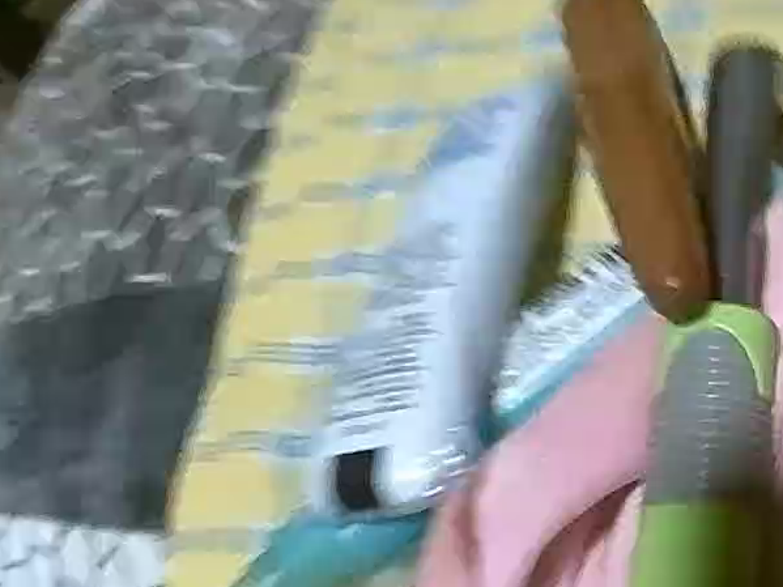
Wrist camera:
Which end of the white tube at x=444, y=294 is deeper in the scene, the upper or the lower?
The upper end.

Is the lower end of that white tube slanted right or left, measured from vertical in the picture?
Left.

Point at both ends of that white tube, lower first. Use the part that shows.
x=372, y=528 and x=531, y=65

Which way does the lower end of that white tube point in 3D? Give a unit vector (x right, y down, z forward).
(-0.29, 0.77, -0.56)

